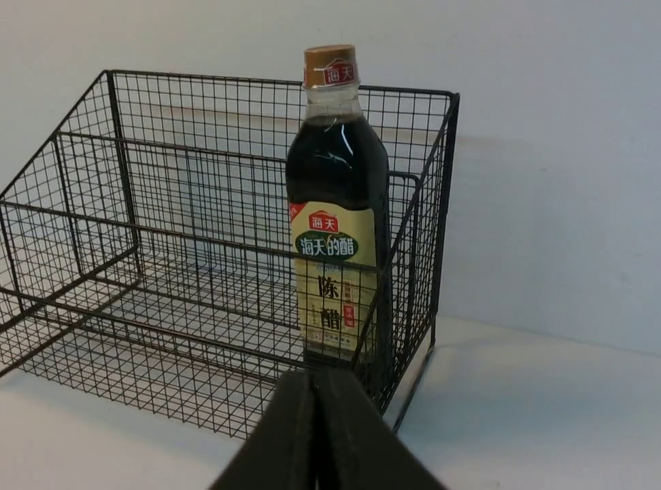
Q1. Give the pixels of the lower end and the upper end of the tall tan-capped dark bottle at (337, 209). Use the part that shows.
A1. (339, 367) and (335, 45)

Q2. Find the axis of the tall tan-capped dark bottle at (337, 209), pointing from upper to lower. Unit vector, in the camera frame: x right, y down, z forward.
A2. [0.02, 0.93, 0.36]

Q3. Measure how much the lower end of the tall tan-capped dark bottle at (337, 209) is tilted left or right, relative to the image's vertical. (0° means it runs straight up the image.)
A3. 1 degree right.

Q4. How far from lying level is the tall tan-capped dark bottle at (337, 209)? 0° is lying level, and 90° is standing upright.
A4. 86 degrees.

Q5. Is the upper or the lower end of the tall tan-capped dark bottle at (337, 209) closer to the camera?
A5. Upper.

